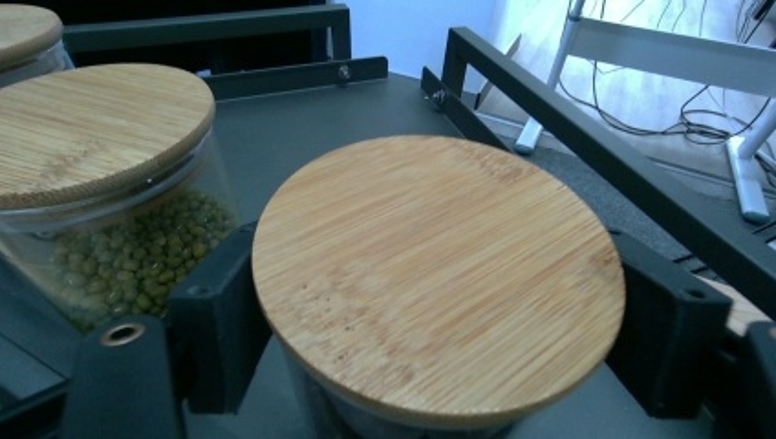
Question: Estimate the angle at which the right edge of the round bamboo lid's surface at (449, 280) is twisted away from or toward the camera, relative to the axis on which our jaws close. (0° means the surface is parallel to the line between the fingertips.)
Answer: 1° away

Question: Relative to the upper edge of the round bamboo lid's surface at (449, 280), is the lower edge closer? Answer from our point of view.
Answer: yes

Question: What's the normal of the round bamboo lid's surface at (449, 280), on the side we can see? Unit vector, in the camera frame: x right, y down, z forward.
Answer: [0.03, -0.71, -0.70]

